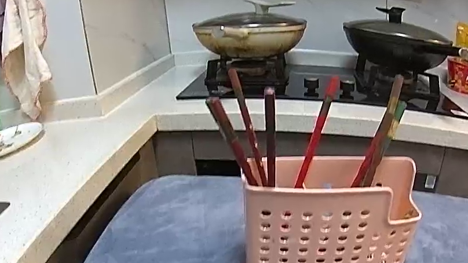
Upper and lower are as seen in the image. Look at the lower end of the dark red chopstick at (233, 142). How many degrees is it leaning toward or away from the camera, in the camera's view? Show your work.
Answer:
Ends: lower (254, 186); upper (210, 97)
Axis, upper to lower (right, down, forward): [0.39, 0.82, 0.43]
Result: away by 27 degrees
